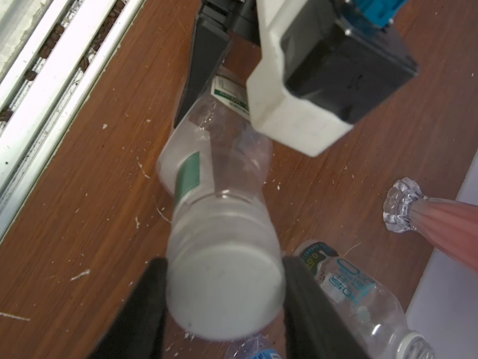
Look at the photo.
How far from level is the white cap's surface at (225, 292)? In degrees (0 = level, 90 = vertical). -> 24 degrees.
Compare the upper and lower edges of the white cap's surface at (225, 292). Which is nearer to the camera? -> The upper edge.
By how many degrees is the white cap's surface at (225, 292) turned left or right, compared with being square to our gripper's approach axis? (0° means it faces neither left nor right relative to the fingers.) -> Right by 3 degrees.
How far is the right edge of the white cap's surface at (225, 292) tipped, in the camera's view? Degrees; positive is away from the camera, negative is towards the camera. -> 5
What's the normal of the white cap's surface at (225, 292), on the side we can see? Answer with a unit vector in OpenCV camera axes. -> (0.13, 0.37, -0.92)
